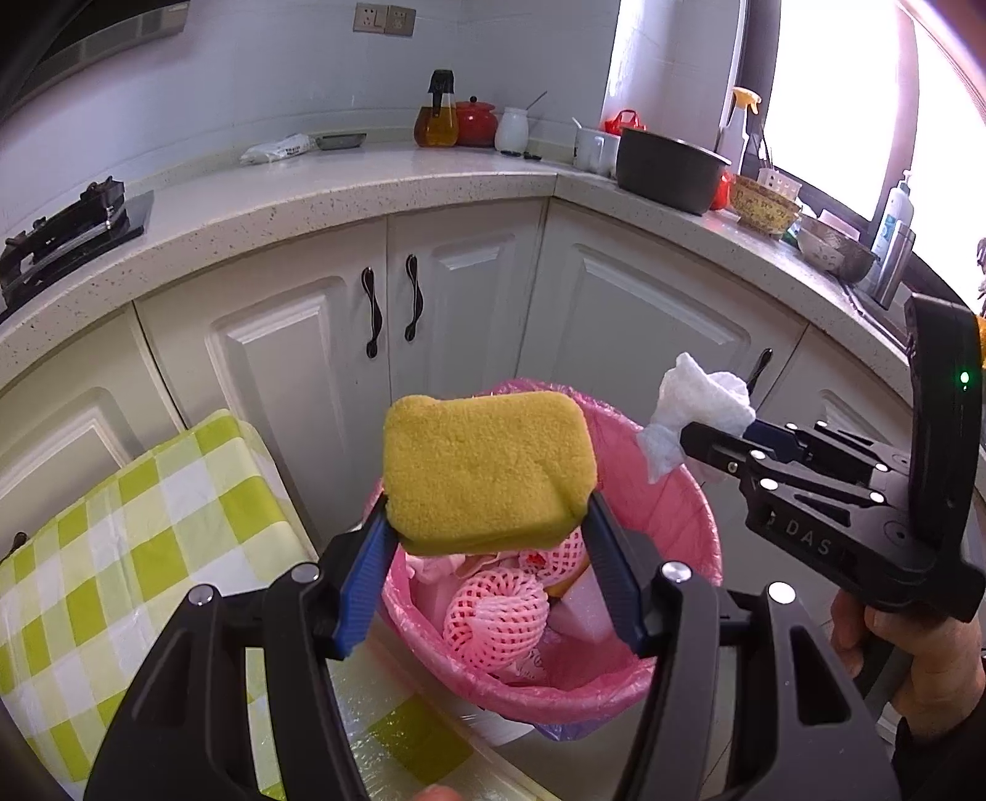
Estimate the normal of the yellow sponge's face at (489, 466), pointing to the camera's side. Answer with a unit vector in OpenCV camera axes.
(0.09, -0.43, -0.90)

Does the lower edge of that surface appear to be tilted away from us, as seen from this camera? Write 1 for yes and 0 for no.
0

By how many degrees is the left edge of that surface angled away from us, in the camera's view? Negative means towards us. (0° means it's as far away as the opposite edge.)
-5

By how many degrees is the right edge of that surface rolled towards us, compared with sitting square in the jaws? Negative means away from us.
-4

